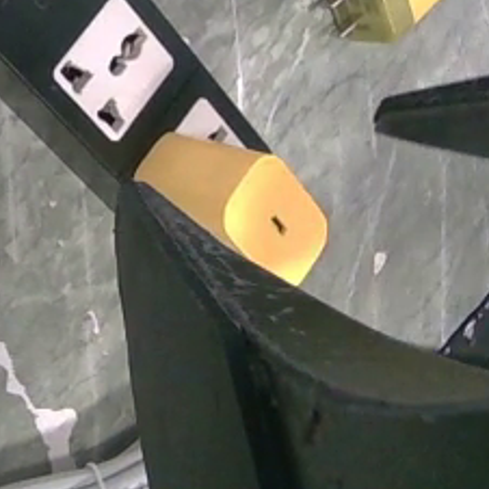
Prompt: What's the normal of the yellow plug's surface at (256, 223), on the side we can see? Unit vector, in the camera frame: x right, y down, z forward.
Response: (0.71, 0.21, -0.68)

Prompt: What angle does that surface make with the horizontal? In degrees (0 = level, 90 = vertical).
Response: 3 deg

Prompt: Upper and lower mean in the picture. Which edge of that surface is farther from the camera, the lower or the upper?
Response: lower

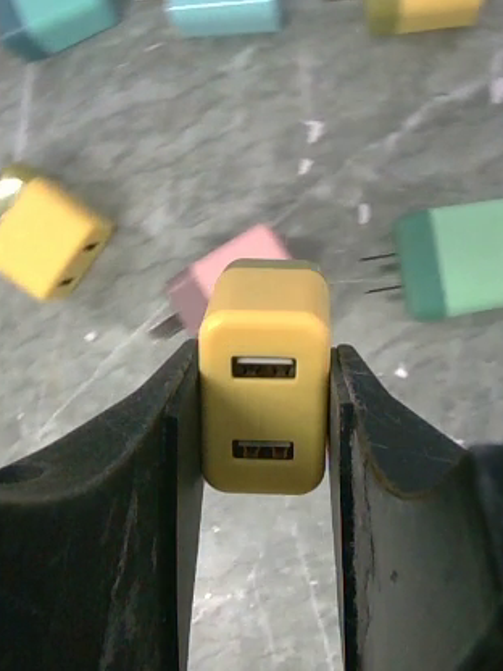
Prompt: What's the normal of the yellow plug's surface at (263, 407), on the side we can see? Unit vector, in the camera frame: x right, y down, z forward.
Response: (-0.10, 0.29, -0.95)

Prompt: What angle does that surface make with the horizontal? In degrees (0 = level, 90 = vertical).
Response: 13 deg

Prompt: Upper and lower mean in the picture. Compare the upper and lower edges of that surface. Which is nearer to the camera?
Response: upper

